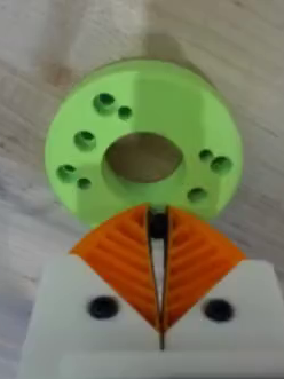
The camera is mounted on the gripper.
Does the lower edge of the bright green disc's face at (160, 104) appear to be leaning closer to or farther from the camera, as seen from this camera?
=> Farther from the camera.
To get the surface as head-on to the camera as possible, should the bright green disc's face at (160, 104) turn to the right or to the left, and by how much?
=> 0°.
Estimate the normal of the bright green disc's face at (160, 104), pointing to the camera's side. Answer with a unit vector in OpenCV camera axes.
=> x=-0.04, y=0.53, z=-0.85
